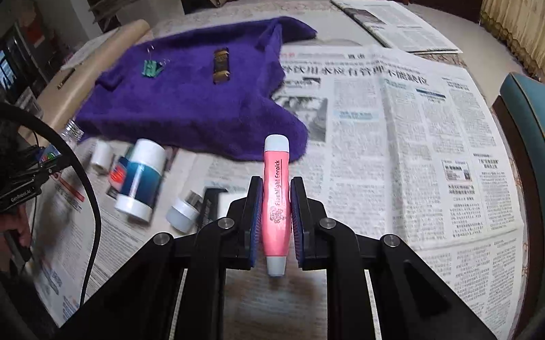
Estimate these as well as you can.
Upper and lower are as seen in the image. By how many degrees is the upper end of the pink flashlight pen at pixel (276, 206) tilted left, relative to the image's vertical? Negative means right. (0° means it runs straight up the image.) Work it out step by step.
Ends: upper (277, 134); lower (275, 276)
Result: -1
